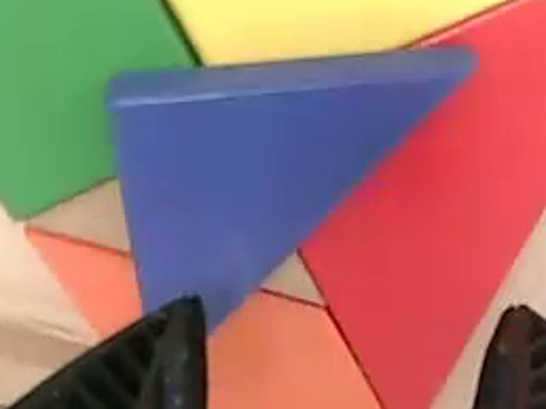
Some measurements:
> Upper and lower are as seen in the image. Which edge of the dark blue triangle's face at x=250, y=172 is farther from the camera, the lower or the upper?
the lower edge
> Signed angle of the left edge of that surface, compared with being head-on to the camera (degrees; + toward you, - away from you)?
3
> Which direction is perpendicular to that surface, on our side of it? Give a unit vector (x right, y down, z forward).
[0.07, 0.58, -0.81]
